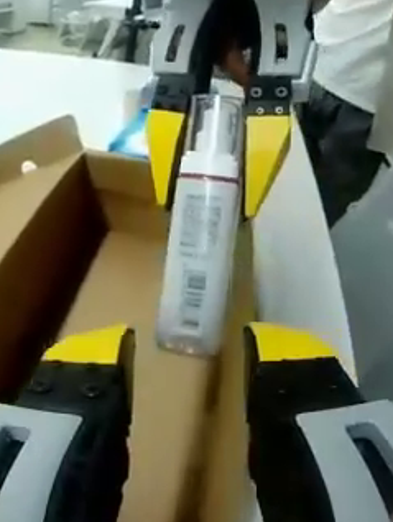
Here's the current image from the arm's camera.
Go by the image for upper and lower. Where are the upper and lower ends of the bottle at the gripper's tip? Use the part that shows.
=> x=218, y=94 and x=189, y=354
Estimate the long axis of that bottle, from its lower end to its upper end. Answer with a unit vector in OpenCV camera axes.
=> (0.11, -0.99, -0.03)
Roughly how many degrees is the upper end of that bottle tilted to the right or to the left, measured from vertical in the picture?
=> 6° right.
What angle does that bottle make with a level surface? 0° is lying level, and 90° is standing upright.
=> 46°.
